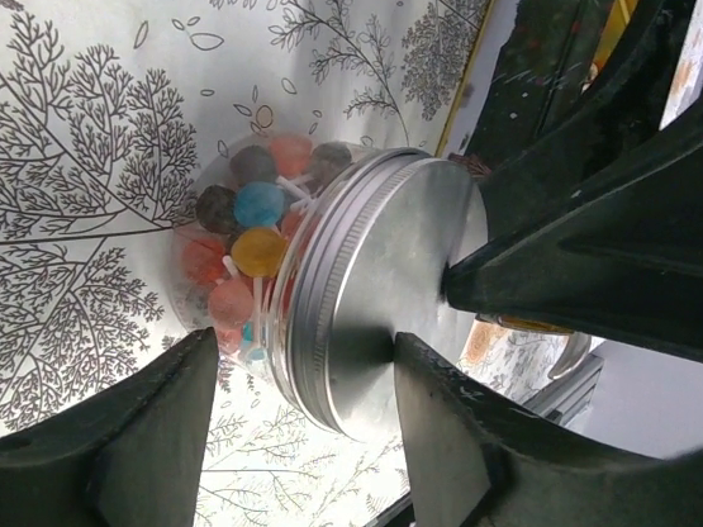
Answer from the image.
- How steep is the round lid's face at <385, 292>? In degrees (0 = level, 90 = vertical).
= 5 deg.
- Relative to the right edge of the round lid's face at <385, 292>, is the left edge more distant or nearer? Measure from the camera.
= Nearer.
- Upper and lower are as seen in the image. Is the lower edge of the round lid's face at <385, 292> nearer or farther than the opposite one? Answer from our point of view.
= Farther.
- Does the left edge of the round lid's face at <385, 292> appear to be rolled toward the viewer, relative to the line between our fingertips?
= Yep.
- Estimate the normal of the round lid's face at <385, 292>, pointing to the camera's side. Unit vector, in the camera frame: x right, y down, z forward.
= [0.79, 0.21, -0.57]
